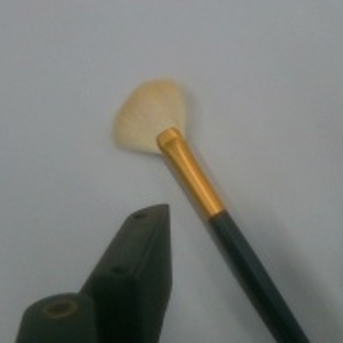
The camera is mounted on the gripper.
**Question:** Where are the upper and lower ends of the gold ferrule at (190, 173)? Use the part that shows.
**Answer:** (163, 131) and (216, 214)

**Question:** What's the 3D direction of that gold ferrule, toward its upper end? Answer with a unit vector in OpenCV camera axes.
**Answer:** x=-0.49, y=-0.79, z=0.36

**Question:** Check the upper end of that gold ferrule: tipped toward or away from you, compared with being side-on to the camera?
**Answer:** Away from me.

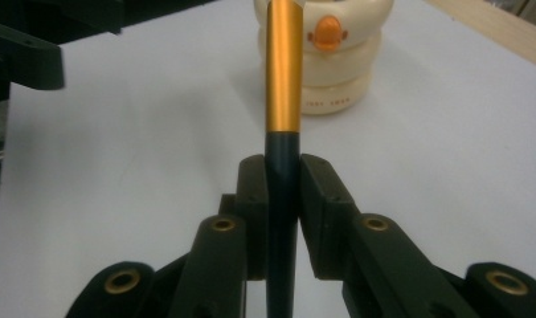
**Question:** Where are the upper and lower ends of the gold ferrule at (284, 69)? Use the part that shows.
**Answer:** (286, 0) and (283, 131)

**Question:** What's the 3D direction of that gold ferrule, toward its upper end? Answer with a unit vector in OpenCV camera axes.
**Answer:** x=0.03, y=-1.00, z=-0.04

